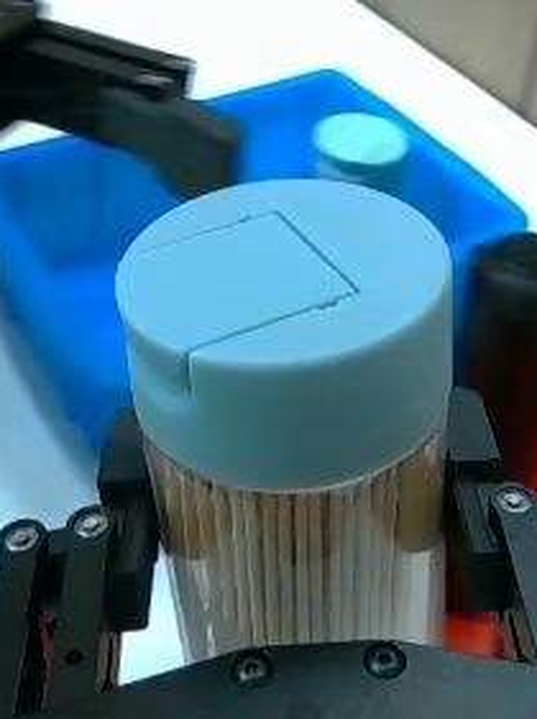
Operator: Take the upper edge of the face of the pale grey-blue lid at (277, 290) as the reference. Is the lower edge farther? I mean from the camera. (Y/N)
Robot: N
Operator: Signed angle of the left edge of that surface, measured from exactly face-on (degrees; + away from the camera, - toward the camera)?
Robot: 7
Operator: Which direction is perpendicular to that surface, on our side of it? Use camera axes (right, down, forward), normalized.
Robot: x=-0.08, y=-0.76, z=-0.65
